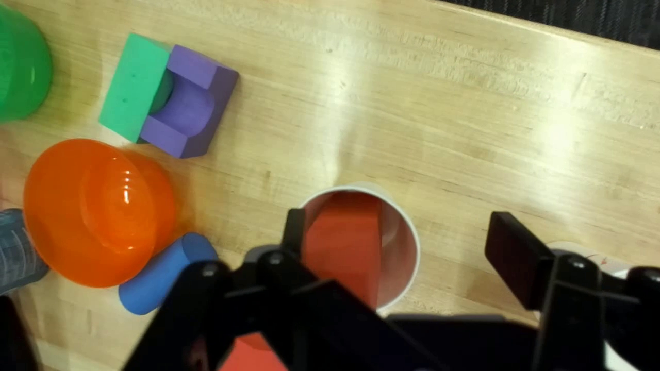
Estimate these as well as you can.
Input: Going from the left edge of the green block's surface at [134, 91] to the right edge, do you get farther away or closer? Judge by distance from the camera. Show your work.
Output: Normal (right, down, forward): [-0.17, 0.17, -0.97]
Result: closer
